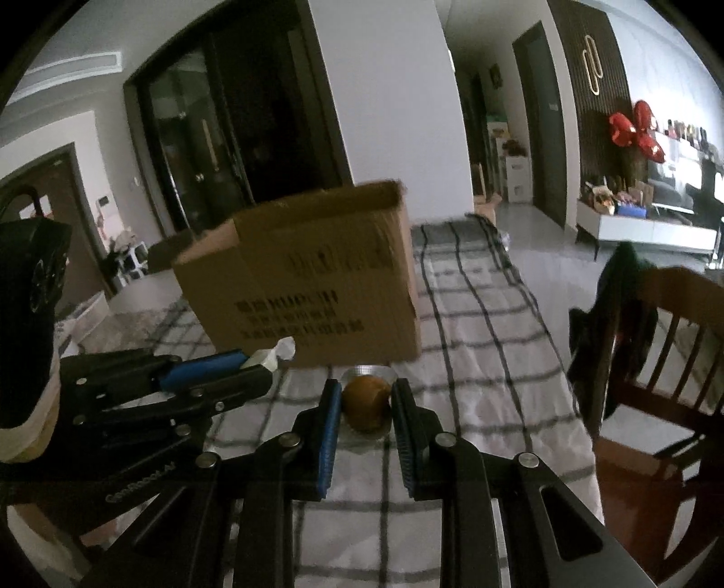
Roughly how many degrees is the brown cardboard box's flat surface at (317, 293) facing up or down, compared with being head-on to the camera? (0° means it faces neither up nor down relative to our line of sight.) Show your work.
Normal (right, down, forward): (-0.11, 0.55, -0.83)
Result: 34° down

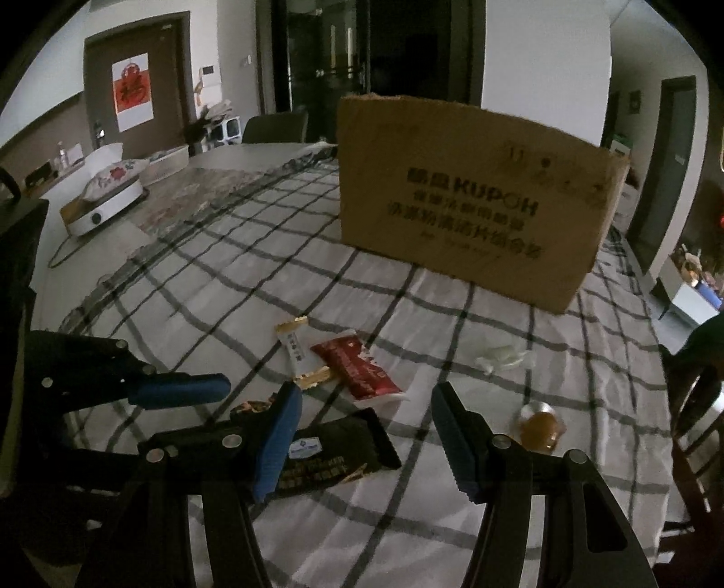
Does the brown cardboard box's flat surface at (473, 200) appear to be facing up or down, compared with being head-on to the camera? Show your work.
Normal (right, down, forward): (-0.48, 0.60, -0.64)
Result: Down

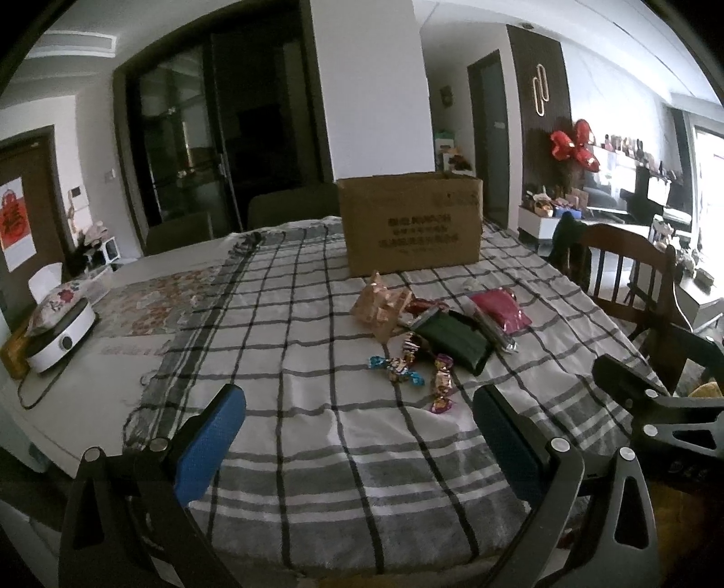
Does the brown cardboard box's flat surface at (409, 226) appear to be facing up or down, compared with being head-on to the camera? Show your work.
Normal (right, down, forward): (0.09, 0.50, -0.86)
Result: Down

